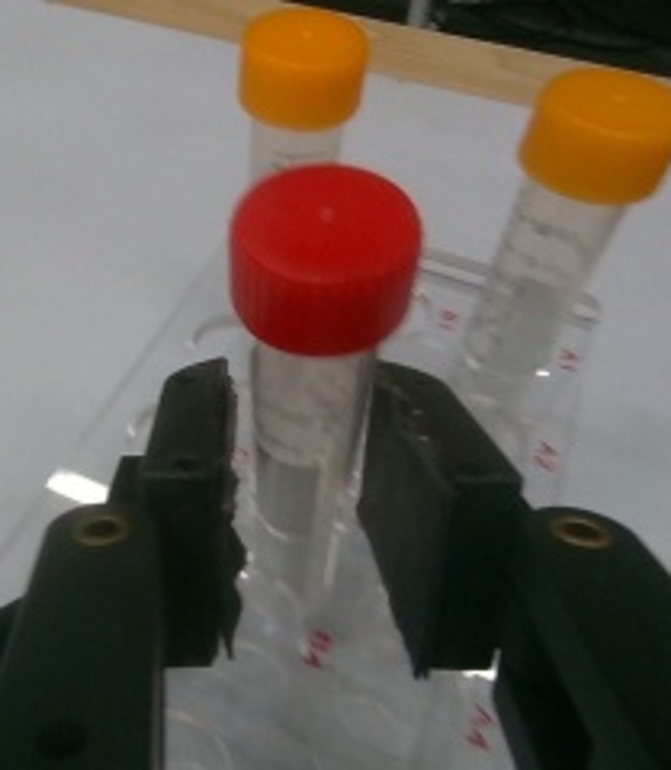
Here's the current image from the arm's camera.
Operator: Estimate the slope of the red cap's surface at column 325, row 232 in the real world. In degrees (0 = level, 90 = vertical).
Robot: 3°
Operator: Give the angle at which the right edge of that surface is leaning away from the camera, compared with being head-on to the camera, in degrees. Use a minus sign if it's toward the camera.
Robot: 5
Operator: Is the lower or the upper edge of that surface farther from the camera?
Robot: the upper edge
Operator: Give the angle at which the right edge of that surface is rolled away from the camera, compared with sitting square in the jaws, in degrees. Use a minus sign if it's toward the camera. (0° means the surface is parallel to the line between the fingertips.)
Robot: -3
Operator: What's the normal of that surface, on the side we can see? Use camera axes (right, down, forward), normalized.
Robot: [0.08, -0.59, -0.80]
